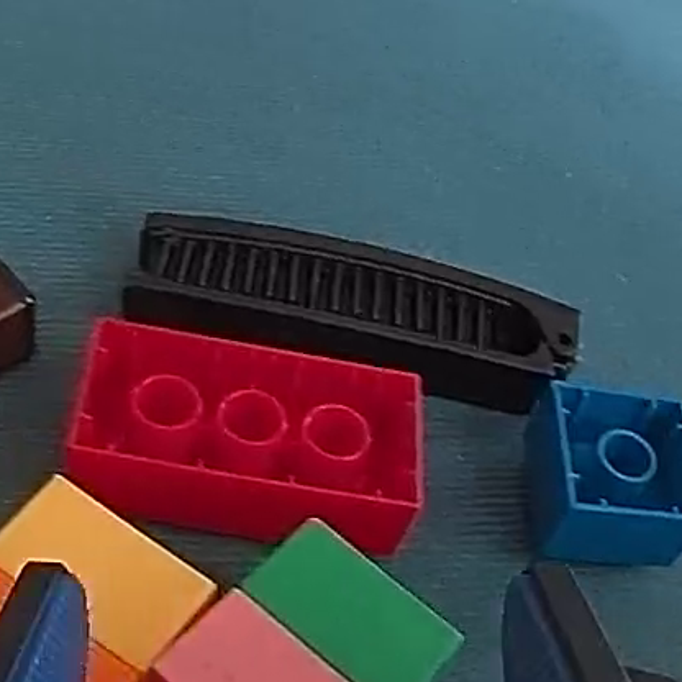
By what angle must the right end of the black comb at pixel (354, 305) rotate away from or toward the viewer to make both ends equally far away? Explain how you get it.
Ends: right (576, 361); left (132, 250)
Axis, left to right (right, down, forward): x=0.97, y=0.24, z=0.10
Result: Turn it toward the viewer by 6°.

